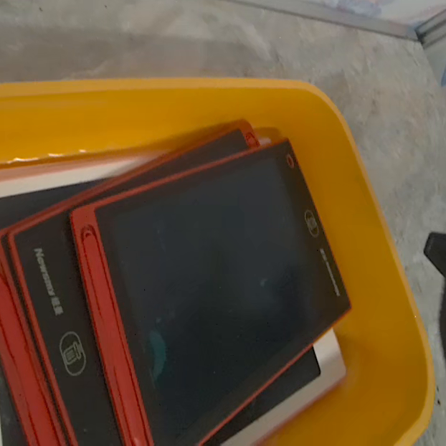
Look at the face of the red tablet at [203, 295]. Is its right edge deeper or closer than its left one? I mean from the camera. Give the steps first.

Normal (right, down, forward): [0.60, -0.19, -0.78]
Result: deeper

